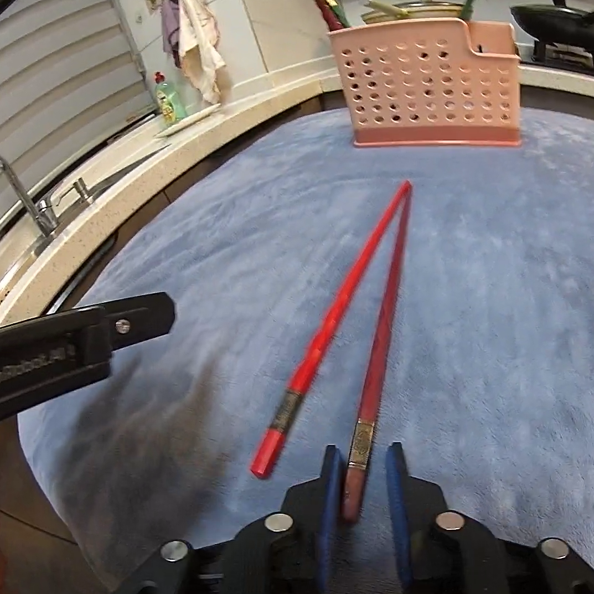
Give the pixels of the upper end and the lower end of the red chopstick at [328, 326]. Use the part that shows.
[407, 180] and [257, 476]

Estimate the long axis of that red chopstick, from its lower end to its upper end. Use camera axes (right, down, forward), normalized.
[0.42, -0.69, 0.59]

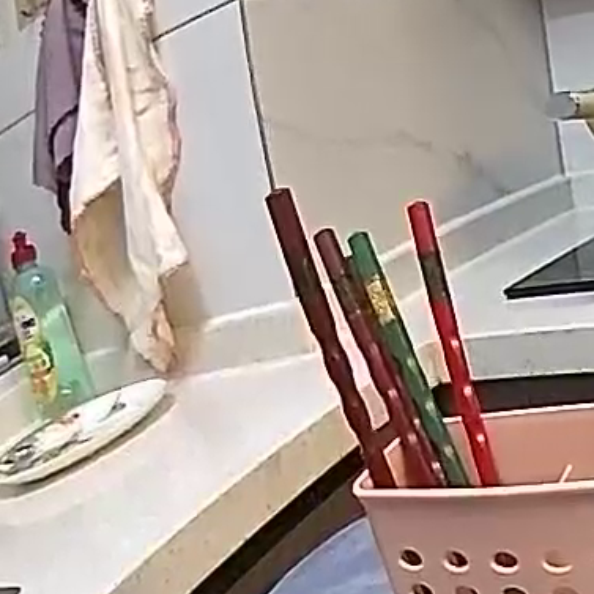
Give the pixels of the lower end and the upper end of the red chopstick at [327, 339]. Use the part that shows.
[387, 489] and [273, 188]

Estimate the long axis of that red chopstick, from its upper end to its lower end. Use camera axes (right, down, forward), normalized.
[0.39, 0.92, 0.07]

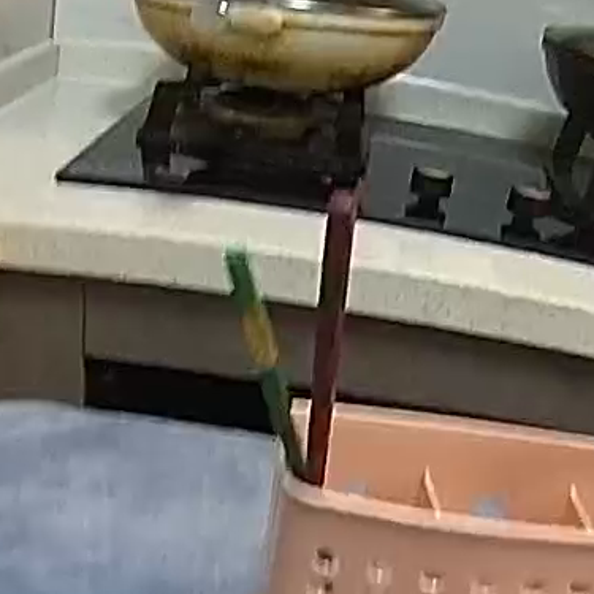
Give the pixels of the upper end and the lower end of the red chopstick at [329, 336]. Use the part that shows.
[344, 187] and [314, 485]

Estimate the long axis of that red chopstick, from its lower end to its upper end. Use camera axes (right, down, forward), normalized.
[0.06, -0.81, -0.58]

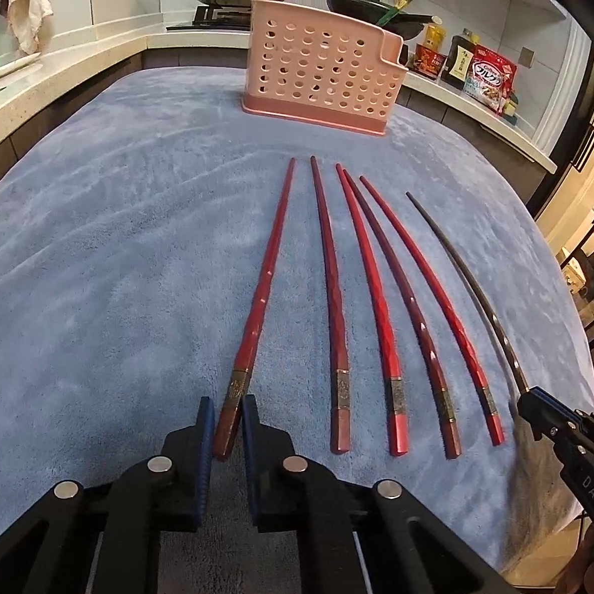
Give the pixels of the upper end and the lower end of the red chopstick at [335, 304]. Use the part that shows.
[312, 156] and [340, 453]

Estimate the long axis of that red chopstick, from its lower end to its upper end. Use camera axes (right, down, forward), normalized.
[-0.01, -0.82, 0.58]

